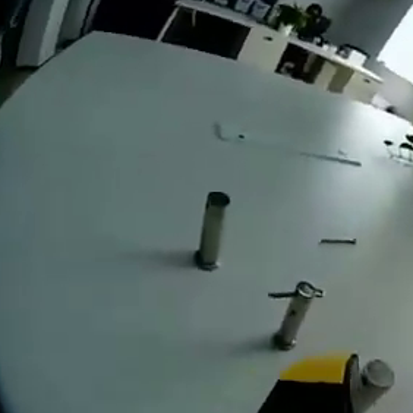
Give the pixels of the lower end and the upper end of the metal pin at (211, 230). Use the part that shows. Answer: (205, 270) and (220, 192)
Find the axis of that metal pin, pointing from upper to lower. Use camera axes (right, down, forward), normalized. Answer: [-0.17, 0.80, 0.57]
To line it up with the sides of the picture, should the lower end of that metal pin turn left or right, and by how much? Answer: Turn it right by 10°
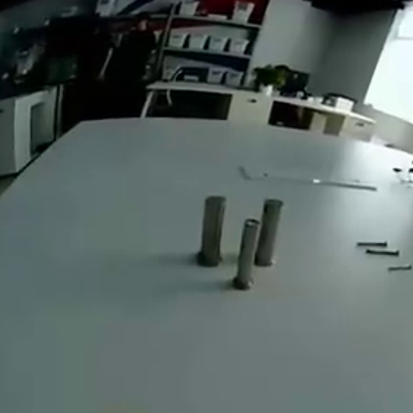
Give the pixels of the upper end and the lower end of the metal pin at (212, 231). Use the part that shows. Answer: (216, 196) and (209, 266)
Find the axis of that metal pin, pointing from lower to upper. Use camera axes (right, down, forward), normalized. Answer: [0.08, -0.92, -0.39]
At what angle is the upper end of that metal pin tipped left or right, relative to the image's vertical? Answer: Right by 6°
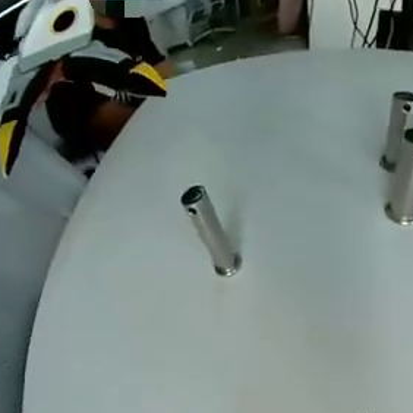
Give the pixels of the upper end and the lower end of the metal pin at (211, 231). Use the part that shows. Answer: (189, 188) and (233, 274)
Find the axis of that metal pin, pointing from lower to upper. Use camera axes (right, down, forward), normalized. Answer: [-0.34, -0.68, -0.66]
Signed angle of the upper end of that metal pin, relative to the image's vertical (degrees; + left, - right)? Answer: 27
